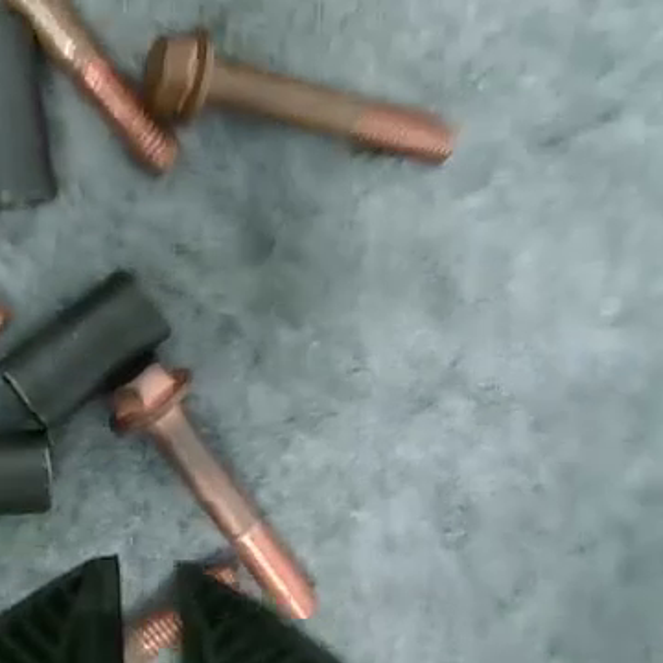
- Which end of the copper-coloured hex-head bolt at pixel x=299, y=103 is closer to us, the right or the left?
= Left
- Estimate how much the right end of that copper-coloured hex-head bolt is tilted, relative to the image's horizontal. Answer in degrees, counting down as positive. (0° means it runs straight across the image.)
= 15
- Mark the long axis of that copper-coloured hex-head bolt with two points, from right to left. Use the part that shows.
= x=454, y=143 and x=146, y=63
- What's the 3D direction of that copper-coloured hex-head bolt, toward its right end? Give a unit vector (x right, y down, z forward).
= x=0.83, y=0.13, z=0.54
